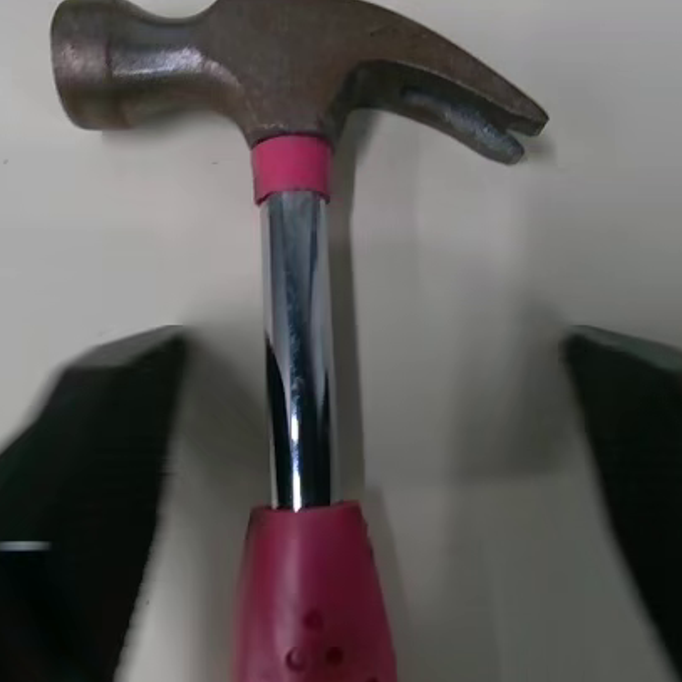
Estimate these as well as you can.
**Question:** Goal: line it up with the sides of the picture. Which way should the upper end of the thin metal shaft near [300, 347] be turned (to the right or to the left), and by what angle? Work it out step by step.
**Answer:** Ends: upper [296, 191]; lower [304, 508]
Result: turn it right by 1°

